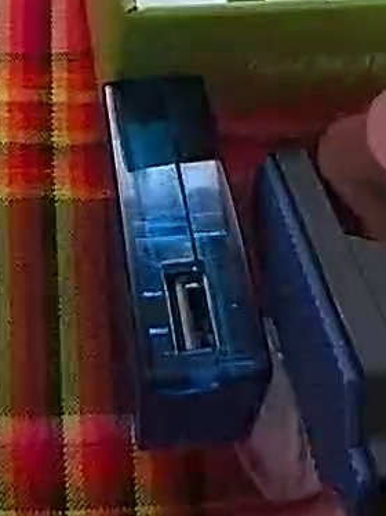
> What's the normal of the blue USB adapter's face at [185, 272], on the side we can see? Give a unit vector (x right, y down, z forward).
x=0.09, y=-0.50, z=-0.86
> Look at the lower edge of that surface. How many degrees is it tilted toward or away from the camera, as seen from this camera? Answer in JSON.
{"direction": "toward", "degrees": 29}
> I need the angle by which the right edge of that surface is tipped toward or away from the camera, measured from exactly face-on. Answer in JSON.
{"direction": "away", "degrees": 5}
